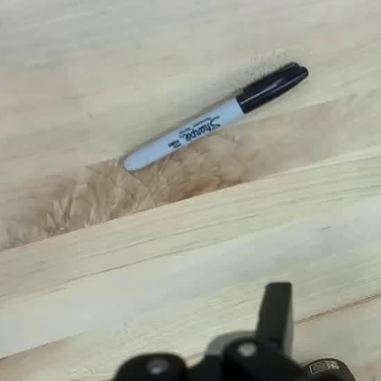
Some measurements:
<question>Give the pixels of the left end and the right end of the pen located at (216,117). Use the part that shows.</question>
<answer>(123,167) and (306,68)</answer>
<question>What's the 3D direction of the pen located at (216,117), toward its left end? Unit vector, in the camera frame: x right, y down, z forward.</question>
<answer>x=-0.85, y=0.49, z=0.19</answer>
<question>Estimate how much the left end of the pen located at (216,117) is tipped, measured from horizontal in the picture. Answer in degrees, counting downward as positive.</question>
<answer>29</answer>
